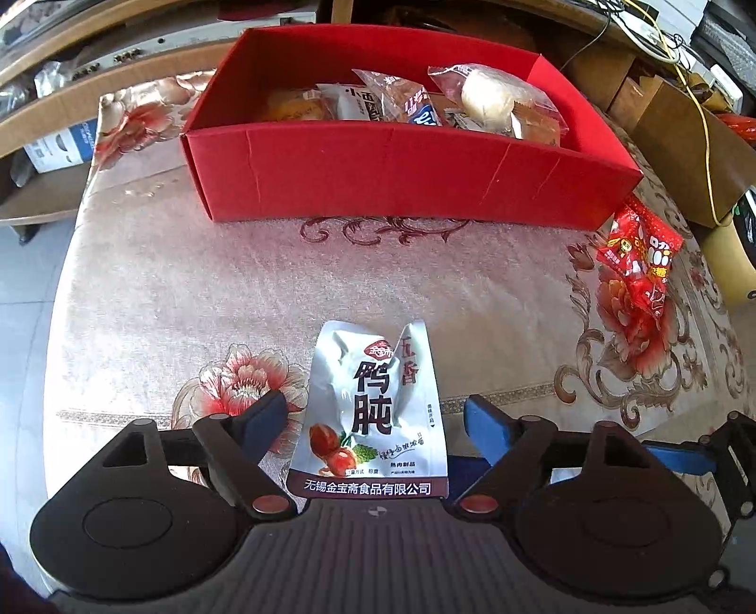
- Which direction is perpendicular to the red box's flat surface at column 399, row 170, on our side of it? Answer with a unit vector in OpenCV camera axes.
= (0.09, 0.89, -0.45)
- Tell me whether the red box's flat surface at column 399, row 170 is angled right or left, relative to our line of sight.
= Right.
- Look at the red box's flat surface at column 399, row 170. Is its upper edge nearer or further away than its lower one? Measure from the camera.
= Nearer.
